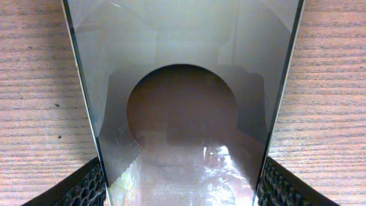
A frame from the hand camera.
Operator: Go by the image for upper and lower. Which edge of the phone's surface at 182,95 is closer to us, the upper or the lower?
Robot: upper
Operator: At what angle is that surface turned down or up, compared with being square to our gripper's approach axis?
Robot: up by 3°
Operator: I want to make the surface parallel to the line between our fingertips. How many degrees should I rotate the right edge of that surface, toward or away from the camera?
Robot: turn it toward the camera by 1°
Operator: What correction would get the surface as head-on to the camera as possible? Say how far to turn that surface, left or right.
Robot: 0°
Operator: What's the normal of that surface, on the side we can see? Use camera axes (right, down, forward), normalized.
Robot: [0.01, 0.38, -0.92]
